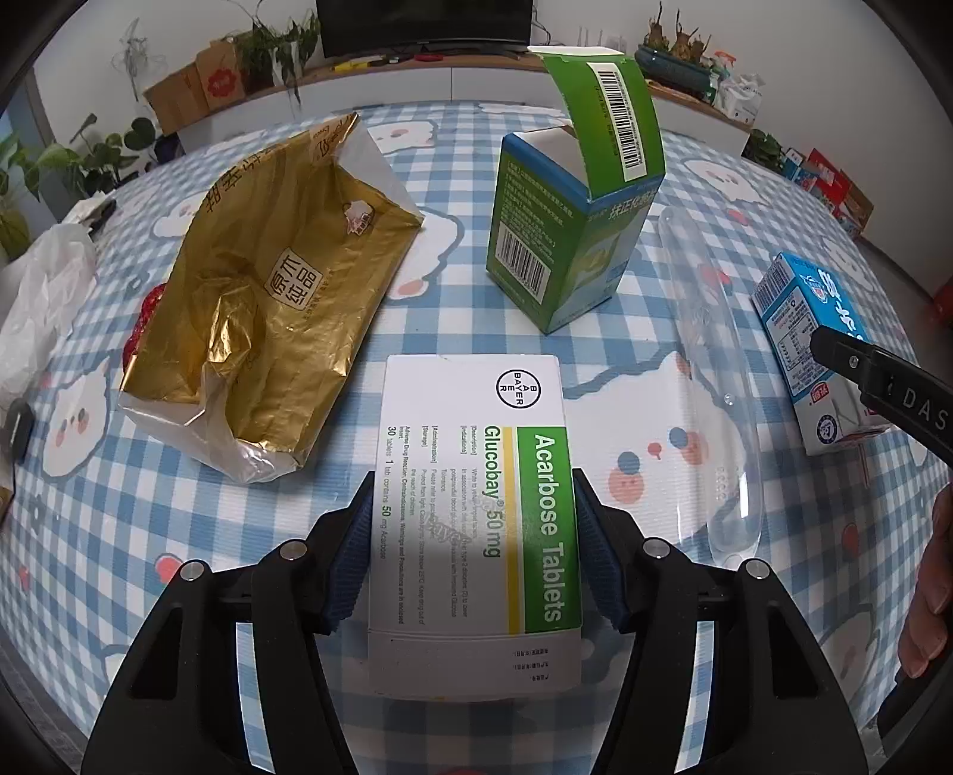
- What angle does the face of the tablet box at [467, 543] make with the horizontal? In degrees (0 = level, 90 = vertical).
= 1°.
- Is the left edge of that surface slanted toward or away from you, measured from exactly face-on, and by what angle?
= Toward me by 1°.
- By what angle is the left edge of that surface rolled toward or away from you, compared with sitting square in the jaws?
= Toward me by 1°.
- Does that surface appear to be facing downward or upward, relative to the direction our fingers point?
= Upward.
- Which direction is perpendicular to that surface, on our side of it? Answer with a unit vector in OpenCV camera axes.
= [0.04, -0.49, -0.87]
